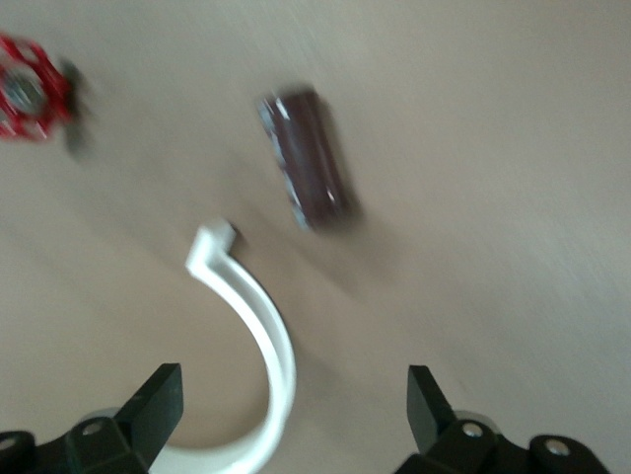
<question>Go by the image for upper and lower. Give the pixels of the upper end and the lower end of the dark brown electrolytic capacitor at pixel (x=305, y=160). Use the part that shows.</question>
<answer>(x=282, y=93) and (x=327, y=223)</answer>
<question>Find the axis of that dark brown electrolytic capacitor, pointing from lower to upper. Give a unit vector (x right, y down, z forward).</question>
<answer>(-0.33, -0.94, -0.12)</answer>
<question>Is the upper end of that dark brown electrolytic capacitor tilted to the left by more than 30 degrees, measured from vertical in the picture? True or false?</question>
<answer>False.</answer>
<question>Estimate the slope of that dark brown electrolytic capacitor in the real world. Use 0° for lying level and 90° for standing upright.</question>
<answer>2 degrees.</answer>
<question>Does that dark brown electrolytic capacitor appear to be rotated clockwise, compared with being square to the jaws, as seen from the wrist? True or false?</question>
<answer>False.</answer>
